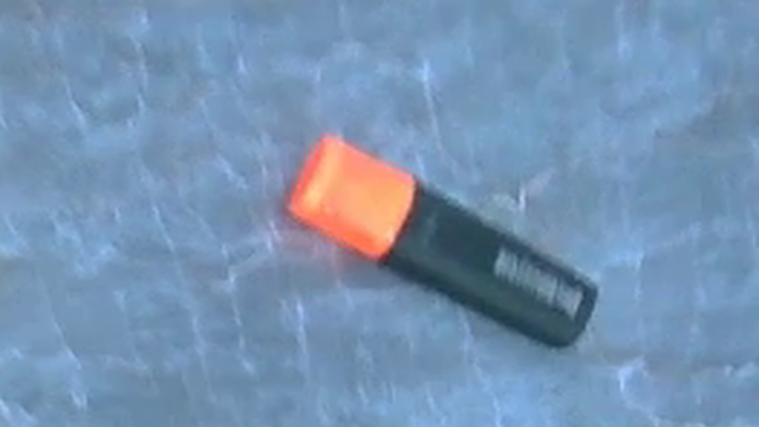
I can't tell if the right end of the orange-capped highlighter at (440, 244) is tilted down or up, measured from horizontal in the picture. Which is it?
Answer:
down
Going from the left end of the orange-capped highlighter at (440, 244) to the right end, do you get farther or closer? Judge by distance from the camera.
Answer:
farther
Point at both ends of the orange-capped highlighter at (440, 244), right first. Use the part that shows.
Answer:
(588, 324) and (301, 169)
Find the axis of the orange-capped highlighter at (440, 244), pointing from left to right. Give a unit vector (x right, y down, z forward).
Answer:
(0.81, 0.49, 0.33)
